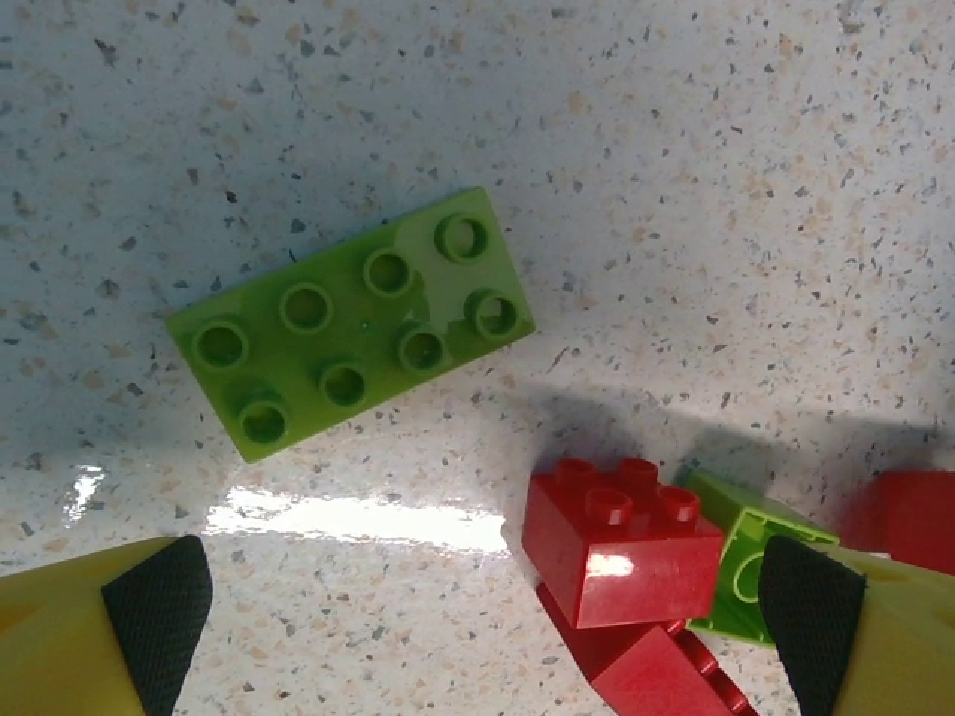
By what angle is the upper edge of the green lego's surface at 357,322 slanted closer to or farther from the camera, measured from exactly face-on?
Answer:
6 deg closer.
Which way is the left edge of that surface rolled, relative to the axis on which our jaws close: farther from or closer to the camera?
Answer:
Closer.
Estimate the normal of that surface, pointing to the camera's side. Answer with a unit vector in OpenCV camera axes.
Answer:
(0.24, 0.16, -0.96)
